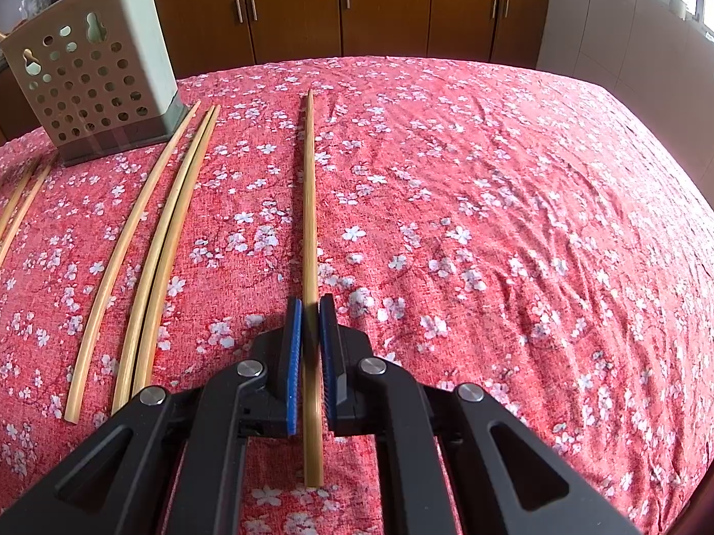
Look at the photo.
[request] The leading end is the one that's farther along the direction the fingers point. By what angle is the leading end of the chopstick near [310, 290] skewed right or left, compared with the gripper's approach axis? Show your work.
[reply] Ends: upper [308, 89]; lower [312, 487]
Axis, lower to upper (right, down, forward): [-0.10, -0.82, 0.56]
Fingers: [-0.14, -0.37, 0.92]
Result: Left by 1 degree.
